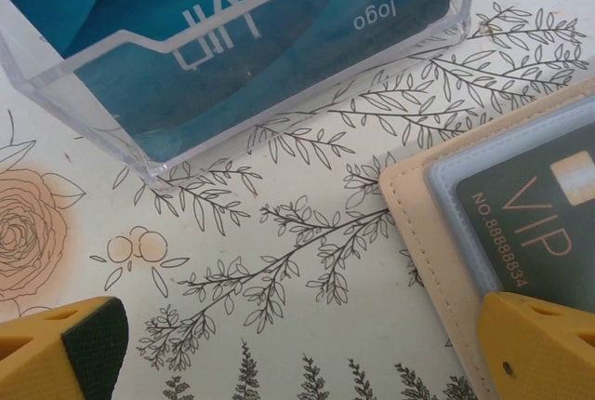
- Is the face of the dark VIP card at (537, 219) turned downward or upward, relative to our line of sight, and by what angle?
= Upward by 2°.
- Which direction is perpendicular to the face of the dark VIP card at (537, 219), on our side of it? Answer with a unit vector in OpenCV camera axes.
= (-0.10, -0.06, -0.99)
